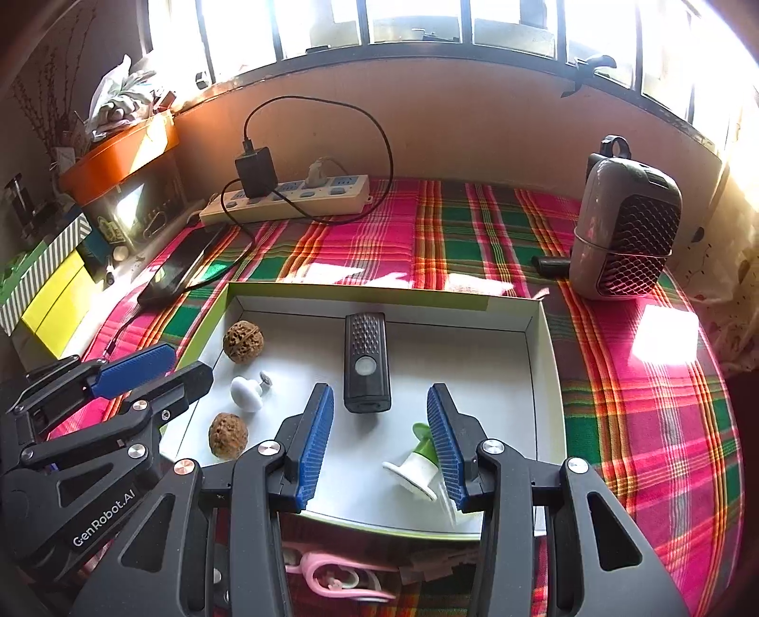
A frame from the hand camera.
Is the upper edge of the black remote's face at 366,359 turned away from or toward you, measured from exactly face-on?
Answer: Away from me.
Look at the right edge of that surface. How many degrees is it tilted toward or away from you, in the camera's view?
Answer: 7° toward me.
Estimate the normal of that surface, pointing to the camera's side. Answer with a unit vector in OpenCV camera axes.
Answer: [-0.07, -0.65, -0.76]
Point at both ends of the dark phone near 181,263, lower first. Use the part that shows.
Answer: 145,311 and 222,219
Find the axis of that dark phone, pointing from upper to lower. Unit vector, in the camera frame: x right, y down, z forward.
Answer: [-0.13, 0.71, -0.69]
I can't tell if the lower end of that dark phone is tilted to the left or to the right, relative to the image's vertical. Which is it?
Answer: To the left.
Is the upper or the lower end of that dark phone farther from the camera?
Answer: The upper end.
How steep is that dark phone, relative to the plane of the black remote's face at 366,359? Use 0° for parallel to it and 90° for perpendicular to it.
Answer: 4°.
